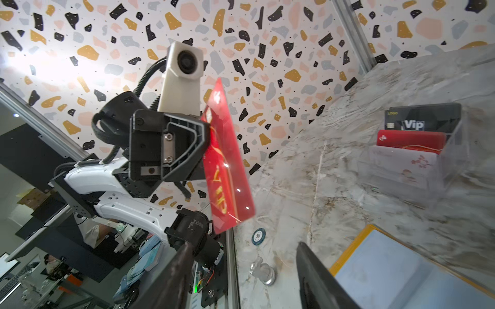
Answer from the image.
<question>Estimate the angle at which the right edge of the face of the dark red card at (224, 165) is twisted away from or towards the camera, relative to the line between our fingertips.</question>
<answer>56 deg towards the camera</answer>
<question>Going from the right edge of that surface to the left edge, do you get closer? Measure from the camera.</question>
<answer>Nope</answer>
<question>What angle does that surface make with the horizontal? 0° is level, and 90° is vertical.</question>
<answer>45 deg</answer>
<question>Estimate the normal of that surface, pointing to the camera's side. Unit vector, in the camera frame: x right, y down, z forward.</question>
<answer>[-0.81, -0.01, -0.59]</answer>
